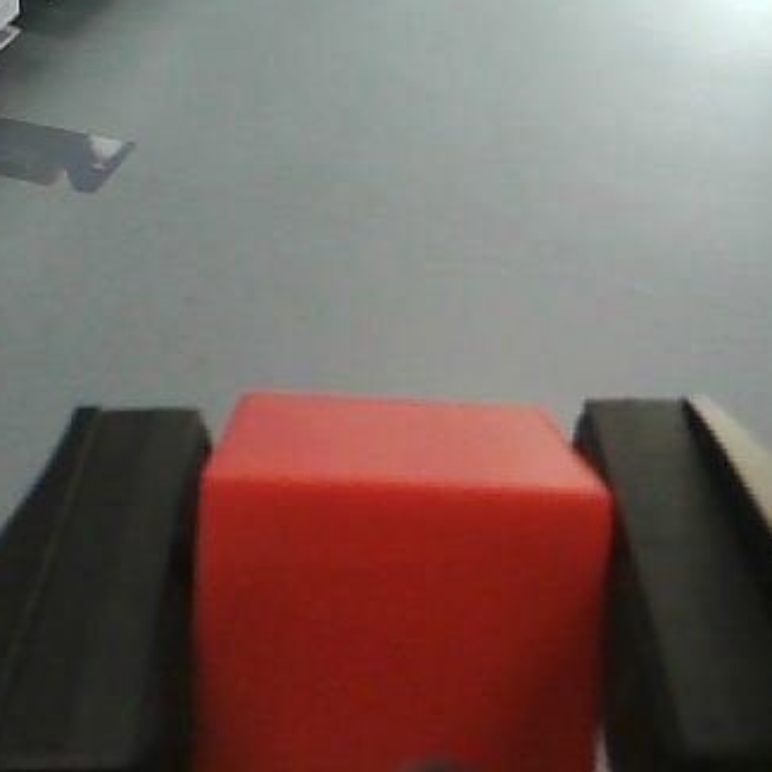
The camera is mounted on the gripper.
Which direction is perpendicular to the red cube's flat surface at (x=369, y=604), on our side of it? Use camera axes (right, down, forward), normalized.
x=-0.01, y=0.35, z=-0.94
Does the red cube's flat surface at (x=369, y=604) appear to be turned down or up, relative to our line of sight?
Down
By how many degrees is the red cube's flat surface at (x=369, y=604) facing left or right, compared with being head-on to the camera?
1 degree left
